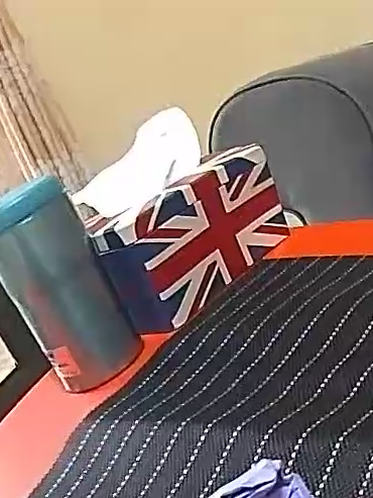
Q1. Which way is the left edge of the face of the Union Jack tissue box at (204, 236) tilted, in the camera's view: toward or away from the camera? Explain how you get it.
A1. Normal (right, down, forward): x=0.69, y=-0.08, z=-0.72
Result: toward the camera

